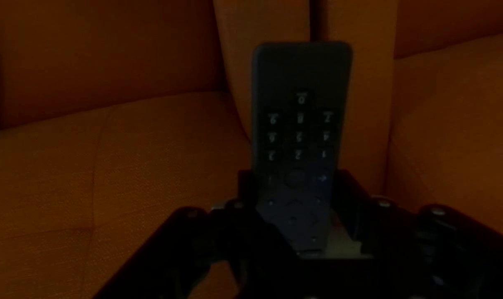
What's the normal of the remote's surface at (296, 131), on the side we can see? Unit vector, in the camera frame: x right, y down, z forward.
(0.04, 0.36, -0.93)

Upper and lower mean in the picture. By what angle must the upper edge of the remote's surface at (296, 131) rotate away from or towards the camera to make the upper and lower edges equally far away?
turn it 18 degrees away from the camera

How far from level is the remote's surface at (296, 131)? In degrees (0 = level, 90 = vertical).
10 degrees

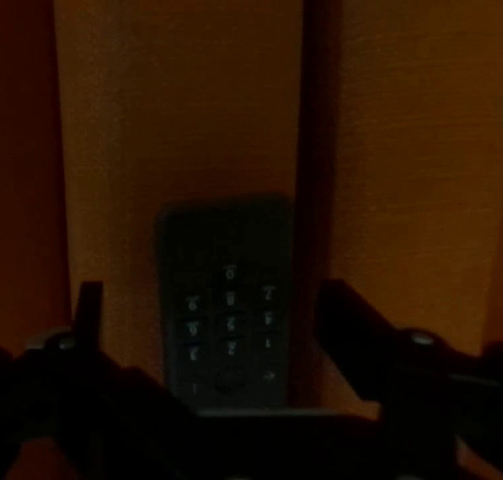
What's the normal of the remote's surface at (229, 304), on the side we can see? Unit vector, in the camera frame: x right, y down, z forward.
(0.34, 0.26, -0.90)

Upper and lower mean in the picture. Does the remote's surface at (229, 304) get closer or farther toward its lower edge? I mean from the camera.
farther

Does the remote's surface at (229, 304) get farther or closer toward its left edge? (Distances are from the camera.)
closer

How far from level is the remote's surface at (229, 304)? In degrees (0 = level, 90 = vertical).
5 degrees

